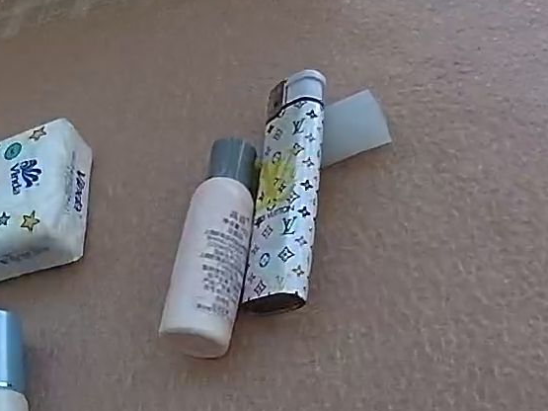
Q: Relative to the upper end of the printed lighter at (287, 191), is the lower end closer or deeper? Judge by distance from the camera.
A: Closer
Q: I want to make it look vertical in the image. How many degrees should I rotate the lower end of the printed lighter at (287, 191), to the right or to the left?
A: Turn it right by 5°
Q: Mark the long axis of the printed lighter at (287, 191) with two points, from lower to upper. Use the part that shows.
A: (275, 315) and (295, 68)
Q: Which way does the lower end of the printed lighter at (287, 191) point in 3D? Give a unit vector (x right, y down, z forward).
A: x=-0.10, y=0.86, z=-0.50
